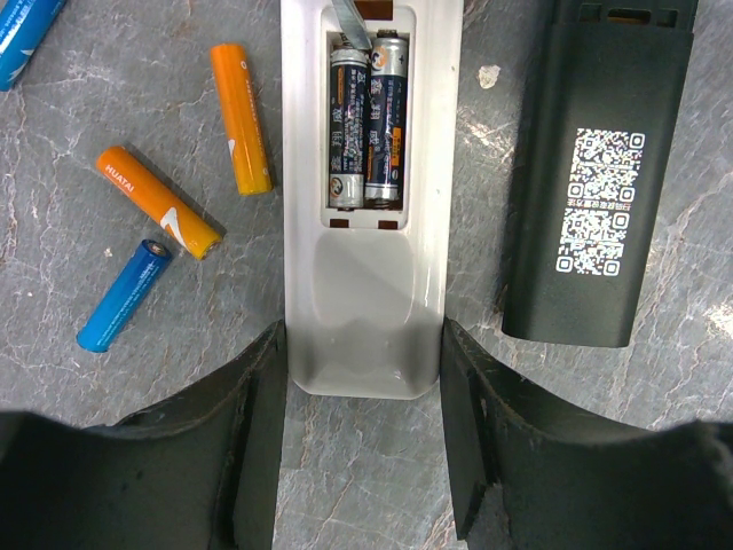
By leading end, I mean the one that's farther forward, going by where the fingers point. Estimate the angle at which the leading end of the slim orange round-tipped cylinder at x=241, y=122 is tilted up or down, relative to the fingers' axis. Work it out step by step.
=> Ends: upper x=225, y=43; lower x=256, y=193
Axis, lower to upper (right, down, forward): (-0.16, -0.96, -0.21)
Fingers: (0.00, -0.76, 0.65)
Result: Up by 53°.
